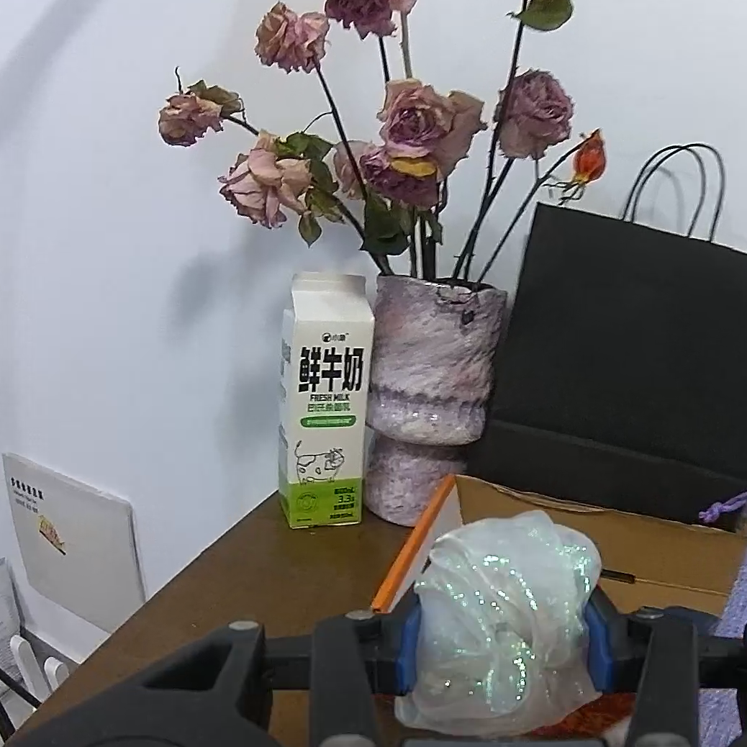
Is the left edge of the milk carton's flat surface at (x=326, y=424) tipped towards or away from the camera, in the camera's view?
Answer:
Towards the camera.
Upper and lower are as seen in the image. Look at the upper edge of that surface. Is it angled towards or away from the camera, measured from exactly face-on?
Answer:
Towards the camera.
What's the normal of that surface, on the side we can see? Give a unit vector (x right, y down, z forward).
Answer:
(0.28, 0.23, -0.93)
